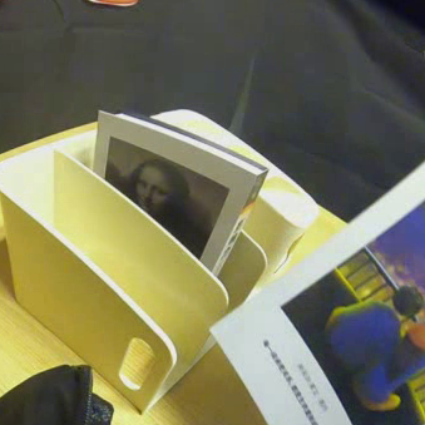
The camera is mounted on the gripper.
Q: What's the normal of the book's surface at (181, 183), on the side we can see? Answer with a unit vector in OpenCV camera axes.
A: x=-0.48, y=0.29, z=-0.83
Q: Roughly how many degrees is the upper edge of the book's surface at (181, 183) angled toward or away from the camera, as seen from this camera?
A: Toward by 17°.
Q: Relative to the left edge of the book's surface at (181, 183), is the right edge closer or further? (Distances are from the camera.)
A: Closer.
